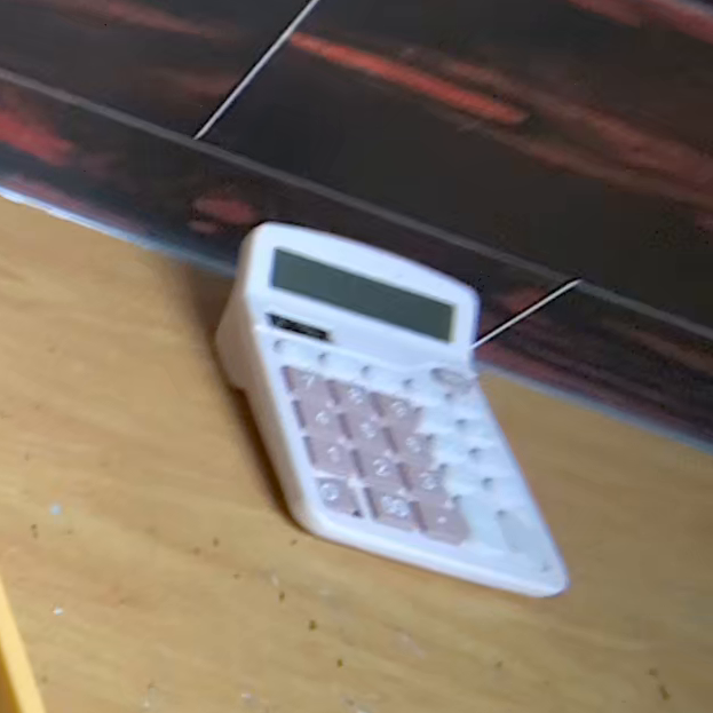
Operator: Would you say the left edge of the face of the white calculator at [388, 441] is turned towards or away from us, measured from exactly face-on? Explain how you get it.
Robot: Normal (right, down, forward): [0.71, -0.56, -0.44]
Result: Towards us
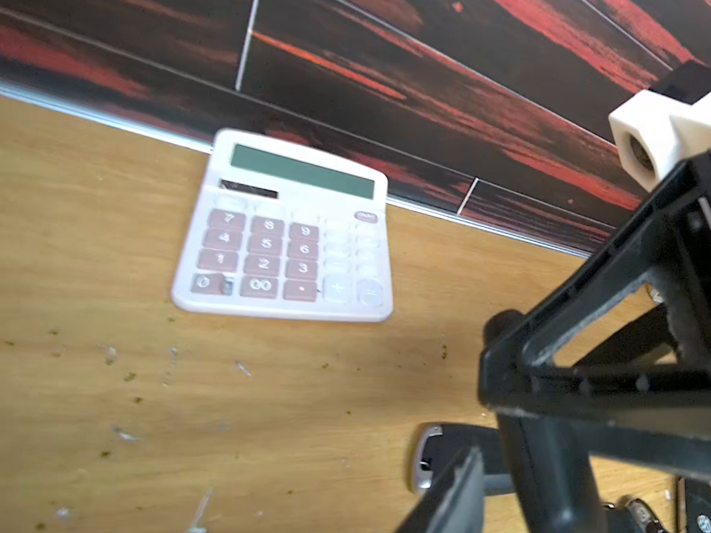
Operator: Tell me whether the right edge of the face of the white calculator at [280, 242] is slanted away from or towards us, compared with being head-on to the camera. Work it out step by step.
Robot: Normal (right, down, forward): [0.26, -0.65, -0.71]
Result: Away from us
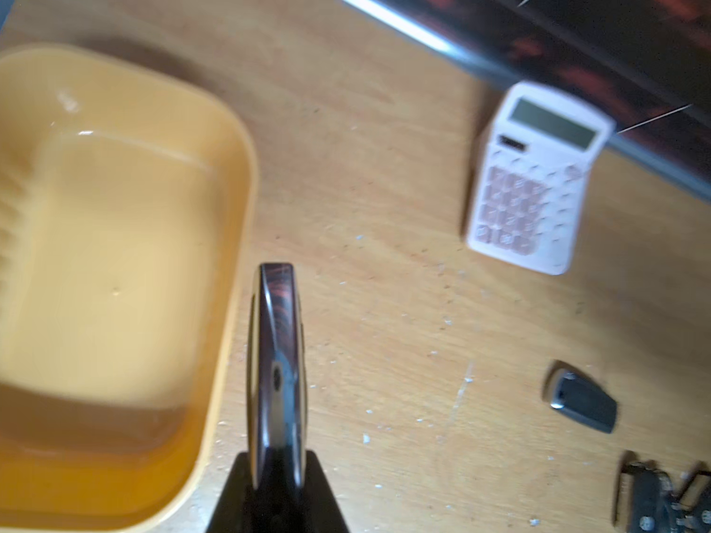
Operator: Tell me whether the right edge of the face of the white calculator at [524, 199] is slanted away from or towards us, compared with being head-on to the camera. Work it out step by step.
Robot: Normal (right, down, forward): [0.44, -0.02, -0.90]
Result: Away from us
